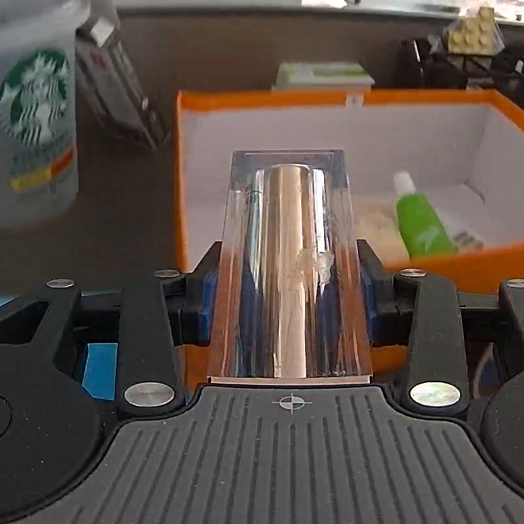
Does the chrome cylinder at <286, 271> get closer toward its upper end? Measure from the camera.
No
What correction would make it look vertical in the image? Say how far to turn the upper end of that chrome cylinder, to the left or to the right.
Turn it 2 degrees to the right
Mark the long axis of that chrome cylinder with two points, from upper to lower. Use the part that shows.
<283, 164> and <290, 378>
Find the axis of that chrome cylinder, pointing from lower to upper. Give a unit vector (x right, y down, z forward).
(0.02, -0.68, 0.73)
